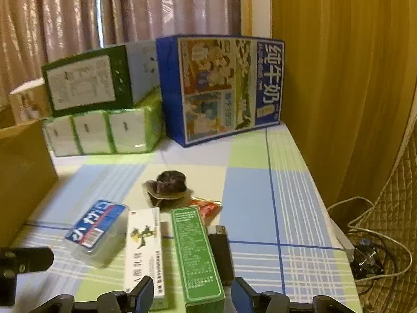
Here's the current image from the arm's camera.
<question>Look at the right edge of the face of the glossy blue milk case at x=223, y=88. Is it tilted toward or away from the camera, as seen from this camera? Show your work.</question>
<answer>Normal (right, down, forward): x=0.54, y=0.37, z=-0.76
Result: away from the camera</answer>
